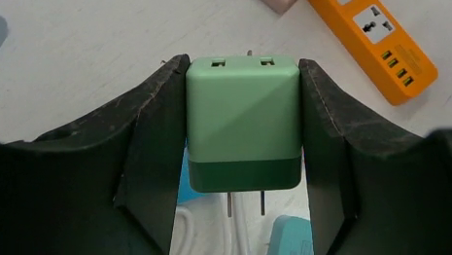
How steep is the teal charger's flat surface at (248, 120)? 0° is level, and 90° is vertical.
32 deg
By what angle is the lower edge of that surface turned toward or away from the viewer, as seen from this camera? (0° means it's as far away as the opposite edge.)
away by 19 deg
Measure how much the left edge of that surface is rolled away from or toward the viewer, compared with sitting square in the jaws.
toward by 3 deg
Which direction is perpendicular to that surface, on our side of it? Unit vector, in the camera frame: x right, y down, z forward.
x=-0.03, y=0.34, z=-0.94
